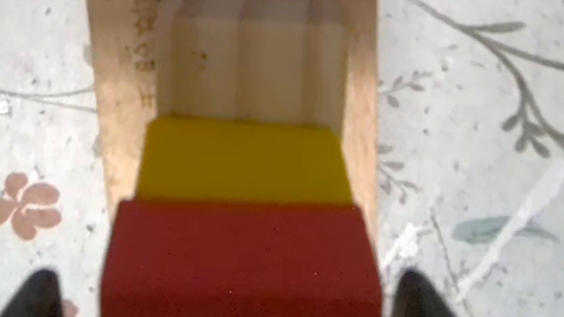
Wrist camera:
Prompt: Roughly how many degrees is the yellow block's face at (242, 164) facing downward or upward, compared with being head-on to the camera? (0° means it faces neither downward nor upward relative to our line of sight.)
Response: upward by 55°

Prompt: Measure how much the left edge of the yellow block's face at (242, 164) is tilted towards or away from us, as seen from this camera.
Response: towards us by 6°

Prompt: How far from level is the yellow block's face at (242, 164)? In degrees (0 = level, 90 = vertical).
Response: 89°

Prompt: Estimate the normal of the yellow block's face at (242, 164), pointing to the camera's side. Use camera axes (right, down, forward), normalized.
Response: x=0.08, y=-0.83, z=-0.56

